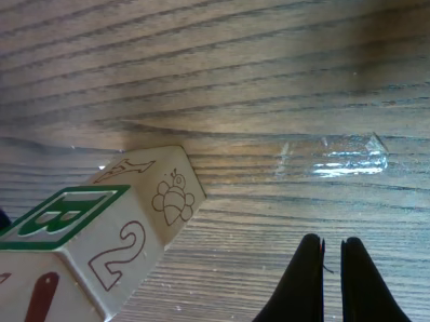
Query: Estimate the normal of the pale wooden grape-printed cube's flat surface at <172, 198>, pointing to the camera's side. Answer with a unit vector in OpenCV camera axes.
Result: x=0.84, y=-0.11, z=-0.54
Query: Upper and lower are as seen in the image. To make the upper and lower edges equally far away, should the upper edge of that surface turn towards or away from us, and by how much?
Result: turn it towards us by 6°
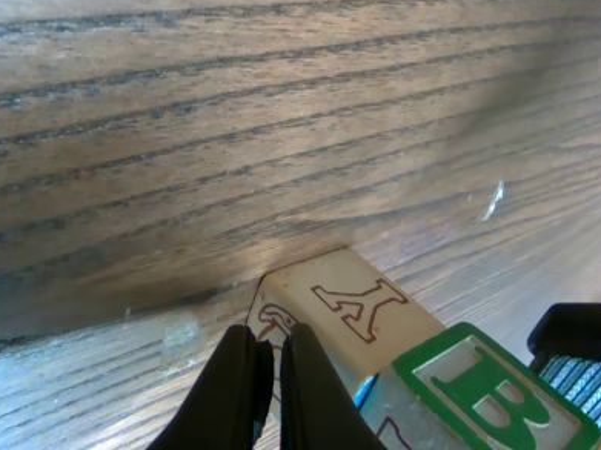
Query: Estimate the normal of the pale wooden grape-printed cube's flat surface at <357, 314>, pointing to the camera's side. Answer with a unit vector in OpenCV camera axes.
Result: x=0.25, y=-0.82, z=-0.52
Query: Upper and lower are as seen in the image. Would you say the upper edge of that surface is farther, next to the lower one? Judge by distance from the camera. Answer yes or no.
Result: yes
